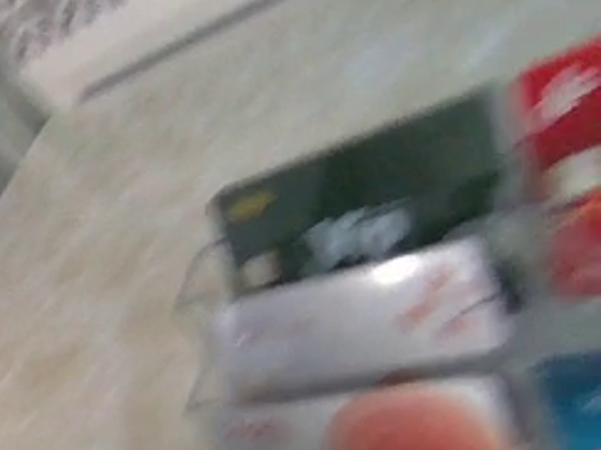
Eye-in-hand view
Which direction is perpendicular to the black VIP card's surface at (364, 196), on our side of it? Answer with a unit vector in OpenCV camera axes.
(-0.60, 0.00, -0.80)
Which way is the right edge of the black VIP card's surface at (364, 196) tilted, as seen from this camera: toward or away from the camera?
Toward.
